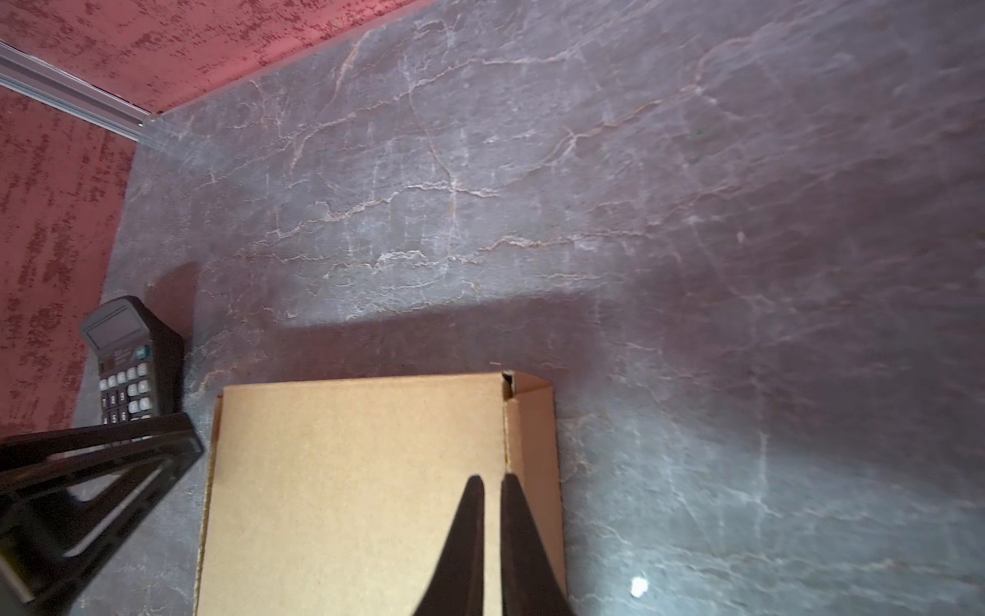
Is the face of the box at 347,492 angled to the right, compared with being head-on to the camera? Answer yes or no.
no

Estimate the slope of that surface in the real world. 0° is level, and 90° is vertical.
1°

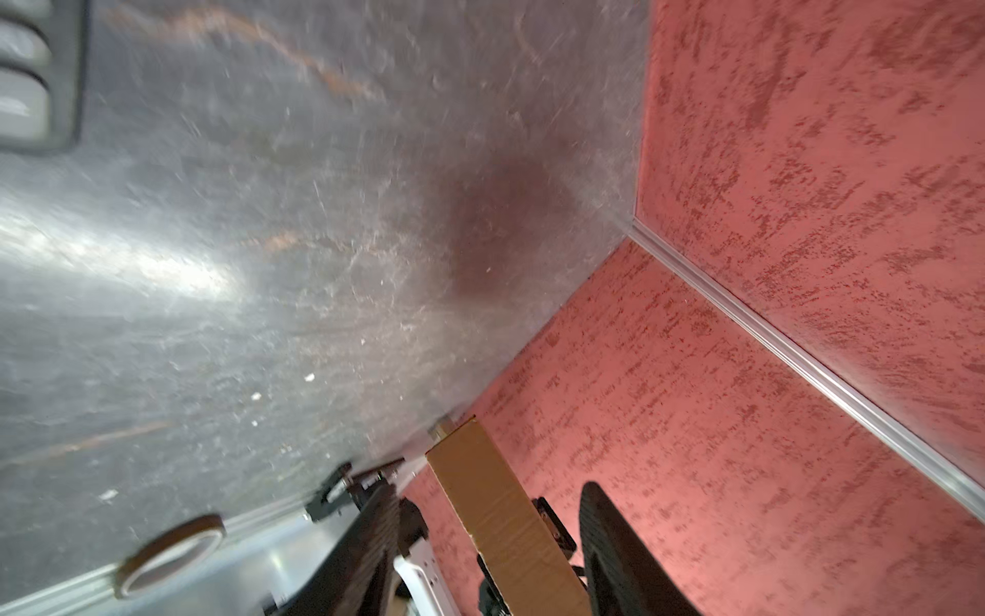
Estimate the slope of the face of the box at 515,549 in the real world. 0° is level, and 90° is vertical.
75°

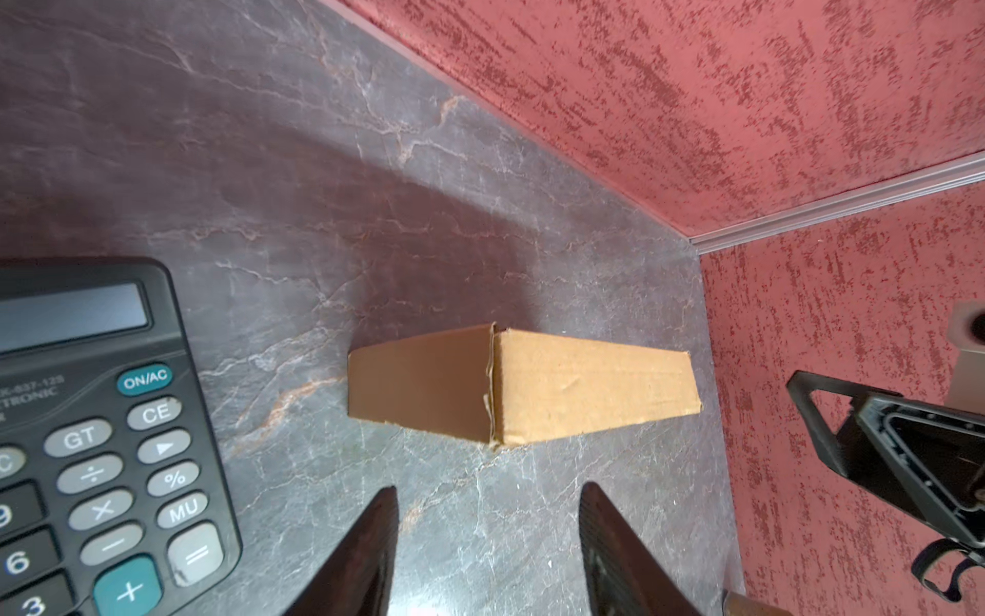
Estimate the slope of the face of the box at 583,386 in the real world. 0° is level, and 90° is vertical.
2°

